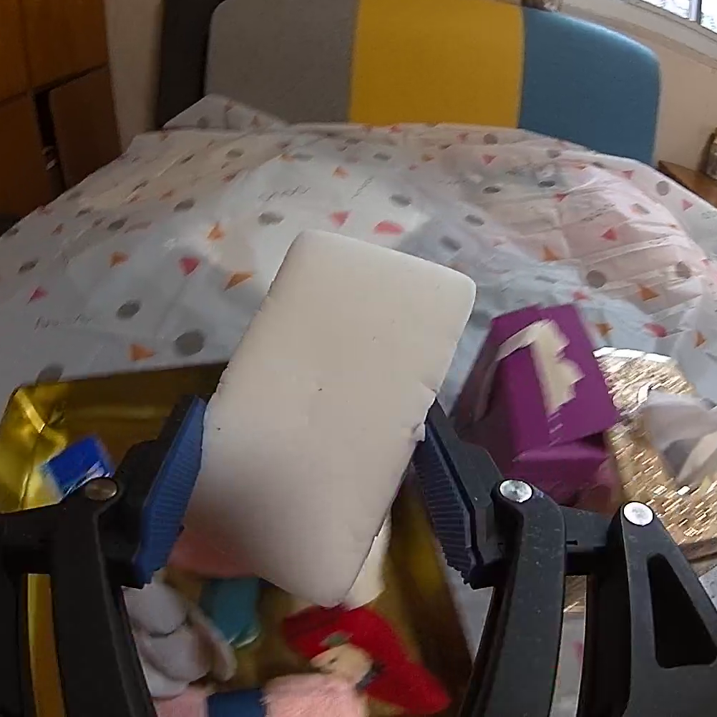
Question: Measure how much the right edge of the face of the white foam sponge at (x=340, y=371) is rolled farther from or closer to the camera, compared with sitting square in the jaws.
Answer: Closer to the camera by 10 degrees.

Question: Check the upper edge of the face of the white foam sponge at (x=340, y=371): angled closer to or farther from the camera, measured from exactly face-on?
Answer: Farther from the camera.

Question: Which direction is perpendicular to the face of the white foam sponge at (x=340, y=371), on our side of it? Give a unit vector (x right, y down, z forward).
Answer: [-0.04, -0.32, -0.95]

